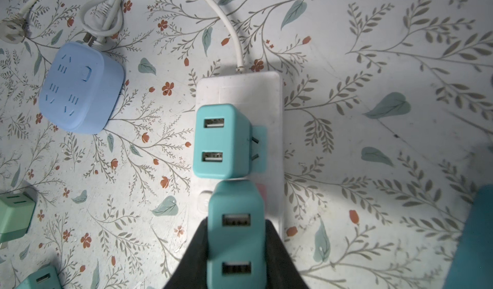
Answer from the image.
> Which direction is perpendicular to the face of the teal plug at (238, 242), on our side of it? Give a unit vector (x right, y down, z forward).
(0.05, -0.10, -0.99)
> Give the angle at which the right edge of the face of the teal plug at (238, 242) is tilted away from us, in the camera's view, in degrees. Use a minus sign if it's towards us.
0
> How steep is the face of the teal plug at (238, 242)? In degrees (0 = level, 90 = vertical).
17 degrees
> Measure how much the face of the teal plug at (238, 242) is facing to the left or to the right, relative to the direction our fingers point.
left by 1 degree
